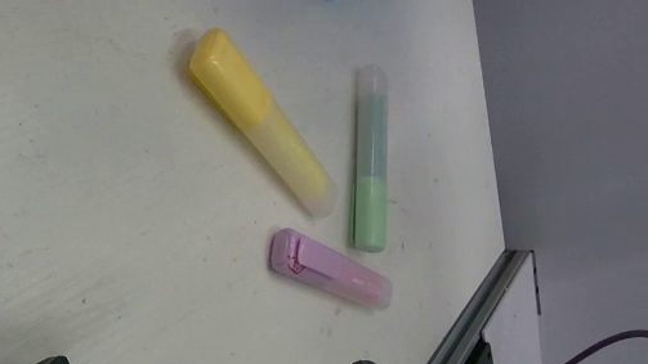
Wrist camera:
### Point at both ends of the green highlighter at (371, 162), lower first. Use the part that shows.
(370, 251) and (372, 64)

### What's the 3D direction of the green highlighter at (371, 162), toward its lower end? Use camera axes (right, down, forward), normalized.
[0.00, 0.95, -0.30]

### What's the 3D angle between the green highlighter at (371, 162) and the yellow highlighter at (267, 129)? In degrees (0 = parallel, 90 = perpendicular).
68°

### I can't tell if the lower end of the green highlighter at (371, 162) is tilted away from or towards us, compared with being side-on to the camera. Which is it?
towards us

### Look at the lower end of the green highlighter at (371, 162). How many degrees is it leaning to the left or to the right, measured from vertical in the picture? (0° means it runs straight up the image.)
0°

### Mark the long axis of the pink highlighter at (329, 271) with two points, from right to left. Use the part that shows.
(391, 300) and (270, 243)

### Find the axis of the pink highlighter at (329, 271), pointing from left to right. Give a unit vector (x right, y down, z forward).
[0.54, 0.37, 0.76]

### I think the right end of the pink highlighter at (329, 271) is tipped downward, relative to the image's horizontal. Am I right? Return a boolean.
true

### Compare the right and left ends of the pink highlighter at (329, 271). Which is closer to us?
the left end

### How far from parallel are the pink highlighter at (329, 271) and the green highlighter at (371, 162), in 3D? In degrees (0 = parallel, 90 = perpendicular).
82°

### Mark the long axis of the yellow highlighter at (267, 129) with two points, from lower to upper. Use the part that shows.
(332, 210) and (198, 41)

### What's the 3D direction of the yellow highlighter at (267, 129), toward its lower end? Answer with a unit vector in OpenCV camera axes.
[0.46, 0.60, 0.65]

